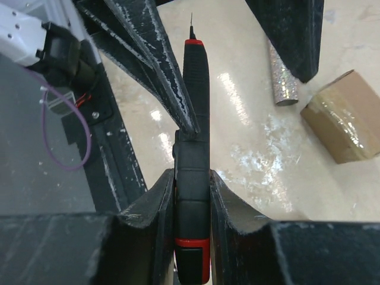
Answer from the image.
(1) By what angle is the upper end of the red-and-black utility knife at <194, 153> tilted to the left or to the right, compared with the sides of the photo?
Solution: To the right by 3 deg
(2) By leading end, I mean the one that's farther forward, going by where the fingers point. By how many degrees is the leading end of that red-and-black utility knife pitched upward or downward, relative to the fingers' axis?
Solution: Upward by 17 deg
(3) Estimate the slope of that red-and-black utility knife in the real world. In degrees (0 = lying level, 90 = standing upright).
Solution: 13 deg
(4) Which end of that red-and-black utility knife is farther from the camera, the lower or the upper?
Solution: The upper end
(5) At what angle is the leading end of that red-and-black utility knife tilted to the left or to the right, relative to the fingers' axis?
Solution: To the right by 2 deg
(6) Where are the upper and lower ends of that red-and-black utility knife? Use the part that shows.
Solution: <200, 25> and <188, 284>
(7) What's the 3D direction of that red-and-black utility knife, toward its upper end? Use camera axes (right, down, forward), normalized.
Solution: (0.05, -0.92, 0.40)
